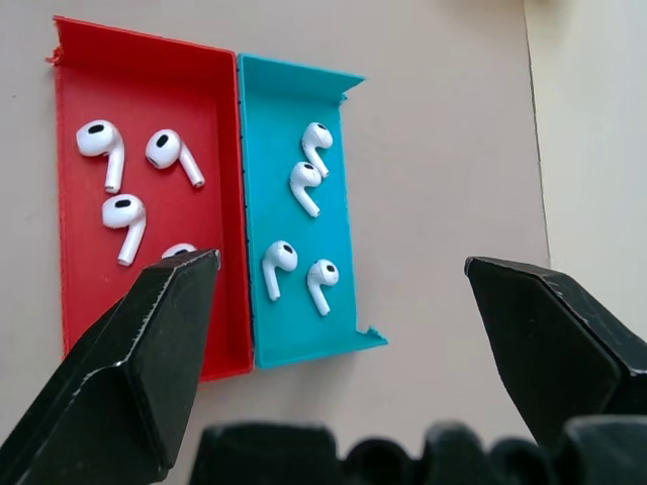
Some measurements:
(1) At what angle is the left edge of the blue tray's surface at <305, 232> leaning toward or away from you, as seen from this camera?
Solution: 26 degrees toward
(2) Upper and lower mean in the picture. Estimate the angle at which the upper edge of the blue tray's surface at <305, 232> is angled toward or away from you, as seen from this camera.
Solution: 8 degrees away
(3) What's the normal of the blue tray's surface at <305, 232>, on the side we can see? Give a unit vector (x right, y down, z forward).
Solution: x=0.47, y=-0.11, z=-0.88
